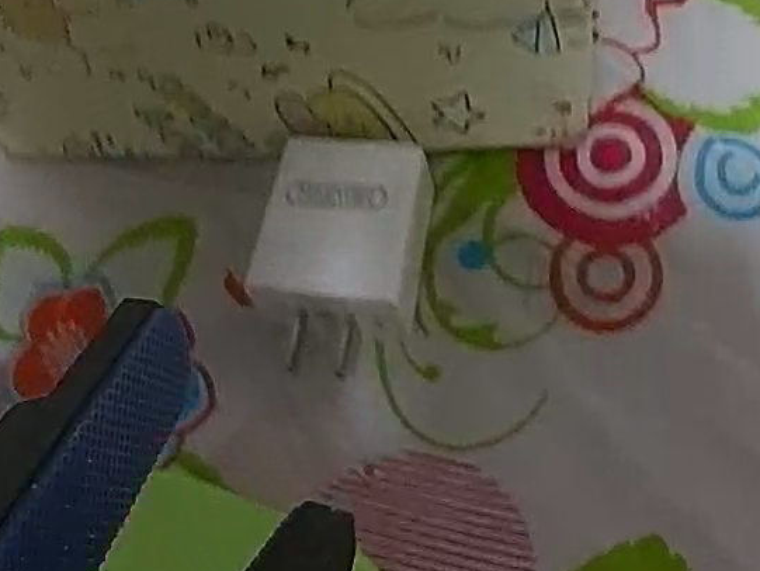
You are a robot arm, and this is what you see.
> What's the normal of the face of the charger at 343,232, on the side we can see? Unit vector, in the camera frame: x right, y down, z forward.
[-0.19, -0.41, -0.89]
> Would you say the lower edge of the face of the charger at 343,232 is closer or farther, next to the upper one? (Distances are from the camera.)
Closer
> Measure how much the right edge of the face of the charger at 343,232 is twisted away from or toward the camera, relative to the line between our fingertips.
Toward the camera by 3 degrees
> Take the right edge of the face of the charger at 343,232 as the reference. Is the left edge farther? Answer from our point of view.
Yes
